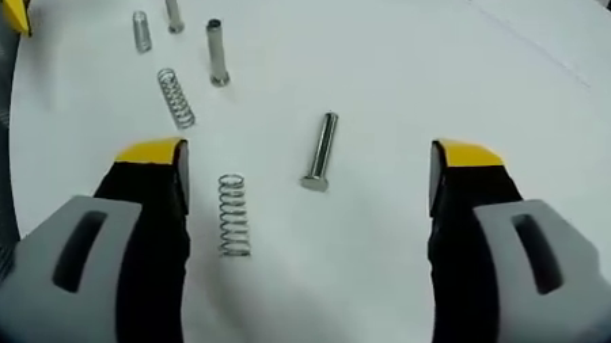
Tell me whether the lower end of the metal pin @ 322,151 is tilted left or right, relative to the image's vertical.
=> Left
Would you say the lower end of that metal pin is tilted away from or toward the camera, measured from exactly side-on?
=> Toward
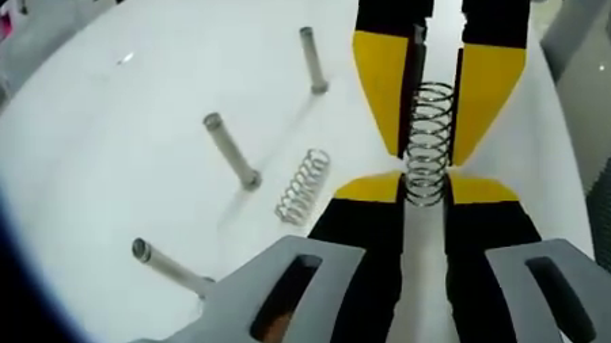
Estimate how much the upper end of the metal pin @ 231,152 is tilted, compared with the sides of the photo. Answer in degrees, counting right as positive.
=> -33
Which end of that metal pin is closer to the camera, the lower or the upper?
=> Upper
